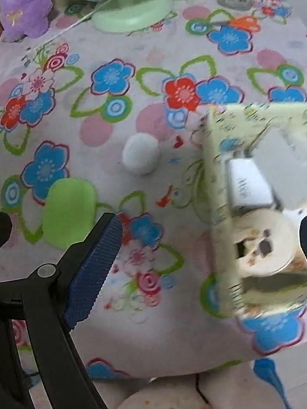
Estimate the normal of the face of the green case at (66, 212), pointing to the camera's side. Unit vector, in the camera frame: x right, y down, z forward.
x=-0.16, y=-0.26, z=-0.95
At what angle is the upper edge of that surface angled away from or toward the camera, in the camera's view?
15° away from the camera
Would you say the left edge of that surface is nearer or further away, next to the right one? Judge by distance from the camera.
Further away
